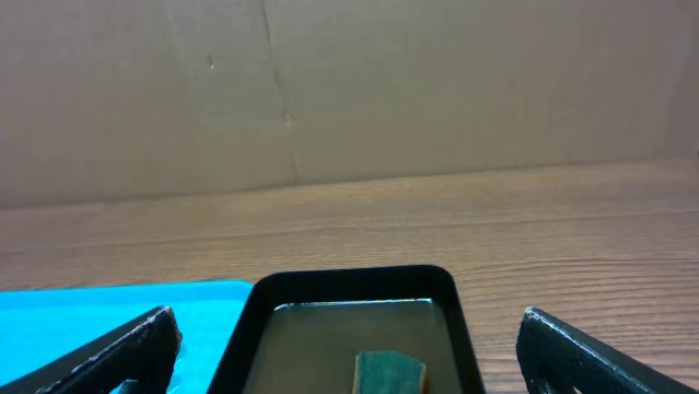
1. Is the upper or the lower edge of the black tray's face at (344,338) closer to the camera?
lower
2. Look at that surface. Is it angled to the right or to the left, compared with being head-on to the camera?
left
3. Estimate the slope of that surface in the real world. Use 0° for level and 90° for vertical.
1°
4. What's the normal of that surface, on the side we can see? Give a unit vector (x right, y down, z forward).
[-0.12, -0.89, -0.44]
